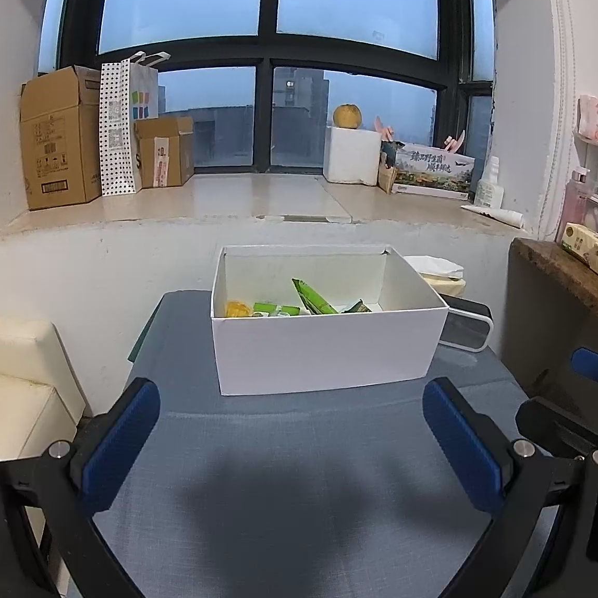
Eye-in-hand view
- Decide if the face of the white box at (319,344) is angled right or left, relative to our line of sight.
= right
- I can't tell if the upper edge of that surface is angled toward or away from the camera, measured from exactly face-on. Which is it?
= toward the camera
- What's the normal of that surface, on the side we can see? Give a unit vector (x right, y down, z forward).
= [0.15, 0.53, -0.84]
